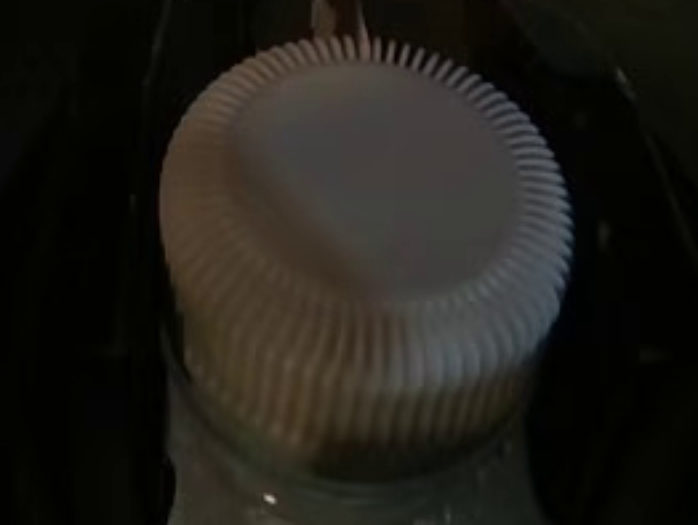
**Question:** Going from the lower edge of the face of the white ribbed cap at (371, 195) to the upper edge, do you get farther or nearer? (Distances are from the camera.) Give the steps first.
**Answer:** Normal (right, down, forward): (0.11, -0.49, -0.86)
Result: Farther.

